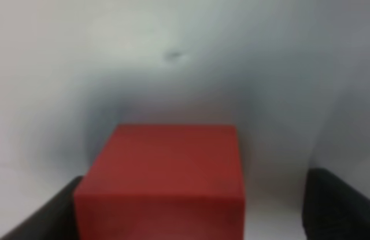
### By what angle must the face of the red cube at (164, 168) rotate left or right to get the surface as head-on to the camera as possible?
turn it right by 5°

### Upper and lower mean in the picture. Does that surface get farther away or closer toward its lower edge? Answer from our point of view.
closer

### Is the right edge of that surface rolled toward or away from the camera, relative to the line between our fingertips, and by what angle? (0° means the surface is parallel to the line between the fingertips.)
toward by 2°

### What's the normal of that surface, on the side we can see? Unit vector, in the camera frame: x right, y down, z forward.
x=-0.02, y=-0.87, z=-0.49

